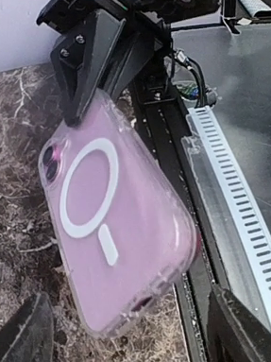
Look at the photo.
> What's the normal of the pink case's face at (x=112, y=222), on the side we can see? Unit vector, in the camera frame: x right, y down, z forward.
x=-0.73, y=-0.29, z=-0.62
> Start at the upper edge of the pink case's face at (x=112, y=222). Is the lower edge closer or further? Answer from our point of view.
closer
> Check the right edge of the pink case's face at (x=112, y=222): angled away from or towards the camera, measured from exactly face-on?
towards
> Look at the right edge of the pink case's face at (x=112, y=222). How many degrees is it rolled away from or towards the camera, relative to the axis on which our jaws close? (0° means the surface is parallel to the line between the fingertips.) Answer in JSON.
{"direction": "towards", "degrees": 47}
